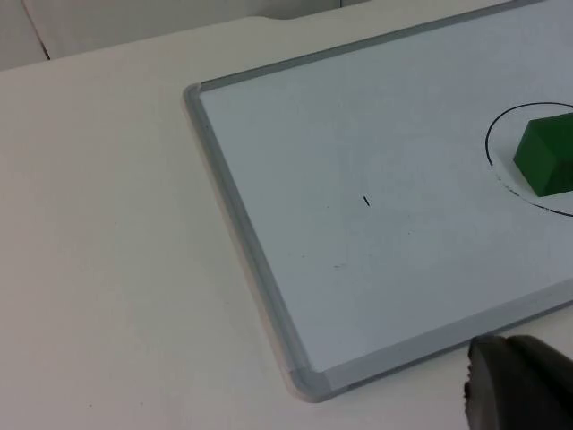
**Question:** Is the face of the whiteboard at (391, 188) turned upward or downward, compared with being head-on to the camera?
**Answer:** Upward.

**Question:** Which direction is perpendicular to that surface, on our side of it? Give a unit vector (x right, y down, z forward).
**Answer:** x=-0.06, y=-0.65, z=-0.76

